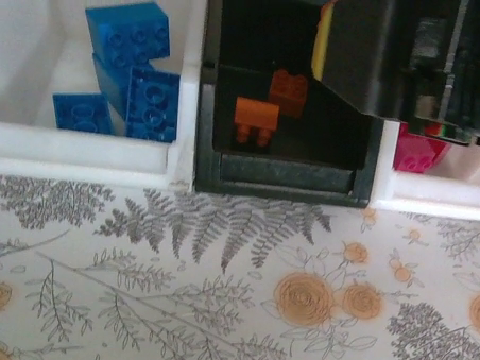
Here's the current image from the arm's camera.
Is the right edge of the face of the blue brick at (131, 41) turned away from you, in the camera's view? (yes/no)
Yes.
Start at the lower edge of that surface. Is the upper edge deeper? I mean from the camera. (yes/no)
No.
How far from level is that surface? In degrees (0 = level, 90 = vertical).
83 deg.
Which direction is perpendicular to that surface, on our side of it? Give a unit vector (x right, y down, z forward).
[0.51, 0.60, -0.61]
